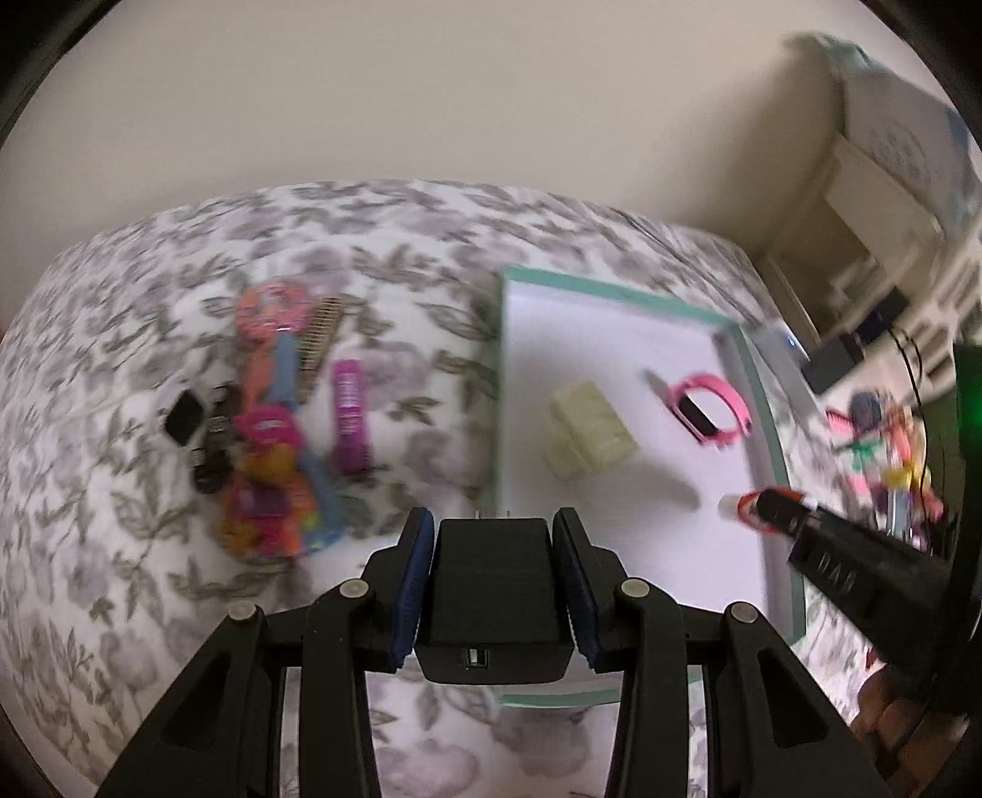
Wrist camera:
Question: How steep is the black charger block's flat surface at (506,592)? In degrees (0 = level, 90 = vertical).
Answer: 36 degrees

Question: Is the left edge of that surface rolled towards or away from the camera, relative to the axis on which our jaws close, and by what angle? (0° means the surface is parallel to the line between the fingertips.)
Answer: Away by 1 degree

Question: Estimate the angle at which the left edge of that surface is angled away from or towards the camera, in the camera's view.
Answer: Towards by 2 degrees

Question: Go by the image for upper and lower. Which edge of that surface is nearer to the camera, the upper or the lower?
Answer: Lower

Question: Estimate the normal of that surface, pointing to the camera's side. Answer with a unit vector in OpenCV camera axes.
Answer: (-0.01, -0.91, -0.41)

